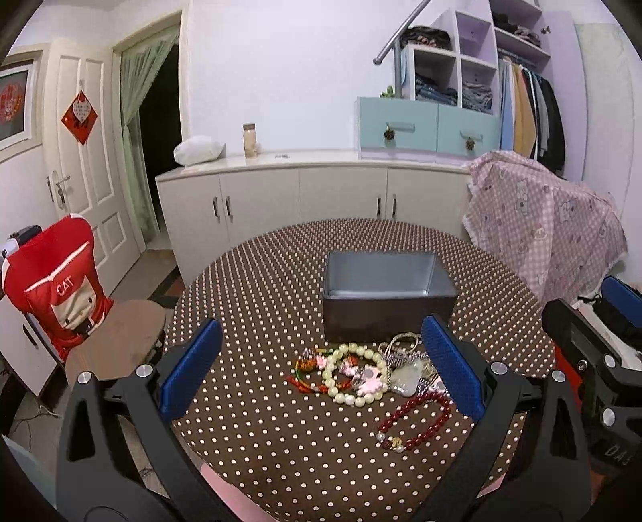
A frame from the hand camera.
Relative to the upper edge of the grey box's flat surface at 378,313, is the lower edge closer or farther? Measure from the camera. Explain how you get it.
Normal (right, down, forward): x=-0.09, y=0.51, z=-0.86
Result: Farther
